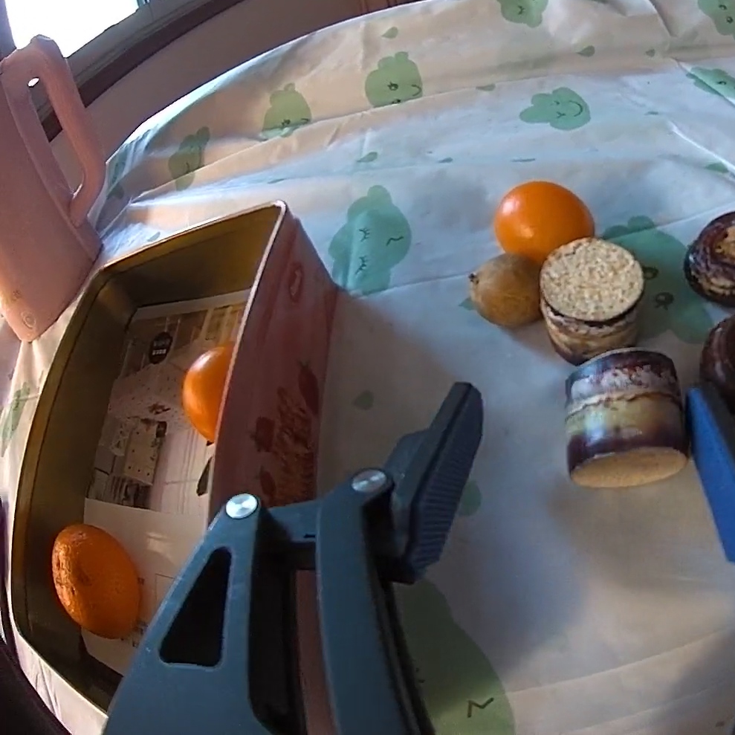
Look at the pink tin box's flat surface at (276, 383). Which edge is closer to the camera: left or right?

the left edge

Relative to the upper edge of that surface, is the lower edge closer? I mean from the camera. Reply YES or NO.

YES

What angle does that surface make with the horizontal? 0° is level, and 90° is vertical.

87 degrees

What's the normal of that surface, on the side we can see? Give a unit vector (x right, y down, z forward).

x=0.89, y=-0.19, z=-0.42

